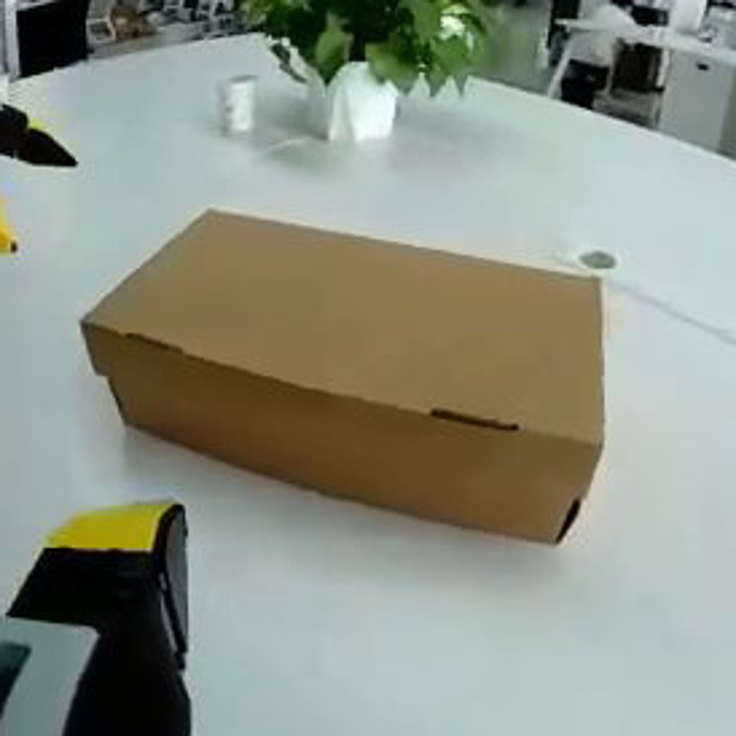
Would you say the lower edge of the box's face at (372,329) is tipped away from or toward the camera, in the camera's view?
Toward the camera
